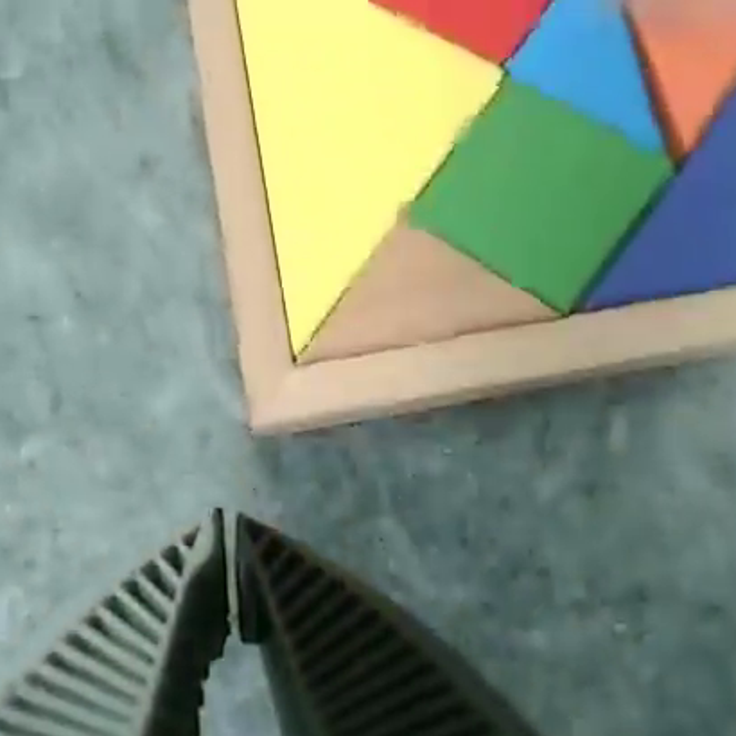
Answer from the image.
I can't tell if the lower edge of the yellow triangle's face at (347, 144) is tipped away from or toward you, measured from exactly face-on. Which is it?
Toward

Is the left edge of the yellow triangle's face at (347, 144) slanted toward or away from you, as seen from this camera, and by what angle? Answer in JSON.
{"direction": "away", "degrees": 5}

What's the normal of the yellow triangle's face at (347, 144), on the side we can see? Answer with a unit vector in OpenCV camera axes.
(-0.05, -0.29, -0.96)

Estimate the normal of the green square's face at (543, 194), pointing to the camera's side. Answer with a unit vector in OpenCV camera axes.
(-0.02, -0.28, -0.96)

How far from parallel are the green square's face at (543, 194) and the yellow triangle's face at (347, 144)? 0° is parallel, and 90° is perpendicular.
2°

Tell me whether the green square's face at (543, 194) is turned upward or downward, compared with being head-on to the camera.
Up

